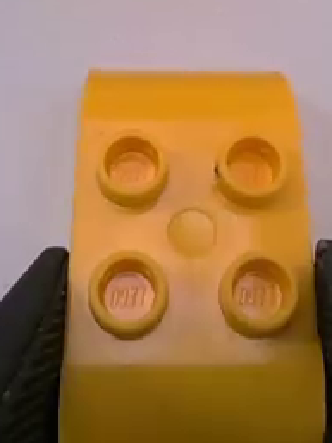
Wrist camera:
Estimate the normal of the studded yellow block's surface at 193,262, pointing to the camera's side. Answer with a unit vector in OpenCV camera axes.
[0.03, -0.23, -0.97]
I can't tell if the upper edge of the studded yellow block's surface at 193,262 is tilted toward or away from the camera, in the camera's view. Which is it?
away
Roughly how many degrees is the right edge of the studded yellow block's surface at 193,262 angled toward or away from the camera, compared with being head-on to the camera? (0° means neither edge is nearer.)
4° away
